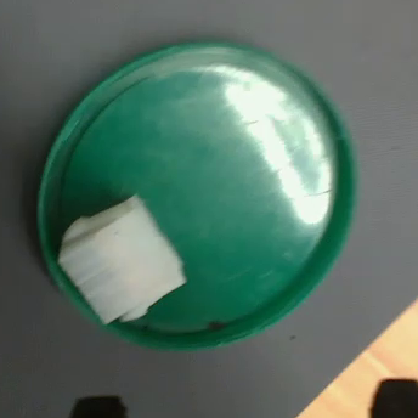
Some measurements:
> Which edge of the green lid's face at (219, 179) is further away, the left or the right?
Right.
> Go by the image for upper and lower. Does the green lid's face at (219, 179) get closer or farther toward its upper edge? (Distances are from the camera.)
Closer.
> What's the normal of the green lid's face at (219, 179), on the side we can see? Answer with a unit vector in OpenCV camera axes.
[0.20, 0.36, -0.91]
